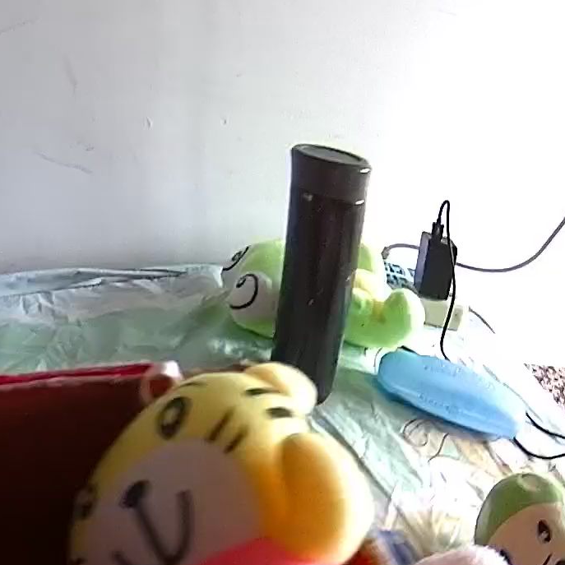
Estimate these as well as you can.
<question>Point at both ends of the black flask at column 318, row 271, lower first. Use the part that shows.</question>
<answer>column 297, row 394 and column 329, row 147</answer>
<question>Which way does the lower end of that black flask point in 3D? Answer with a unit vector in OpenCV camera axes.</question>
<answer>[-0.14, 0.92, 0.38]</answer>
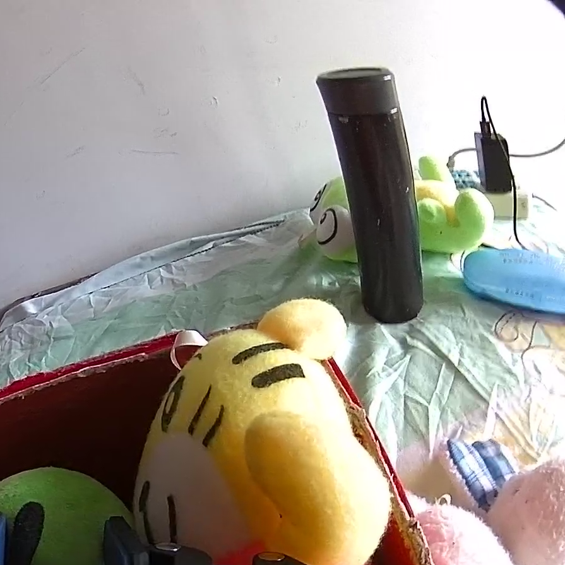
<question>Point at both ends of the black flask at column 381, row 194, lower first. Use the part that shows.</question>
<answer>column 392, row 323 and column 353, row 67</answer>
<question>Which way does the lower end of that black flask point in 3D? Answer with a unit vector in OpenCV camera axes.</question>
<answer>[0.16, 0.86, 0.49]</answer>
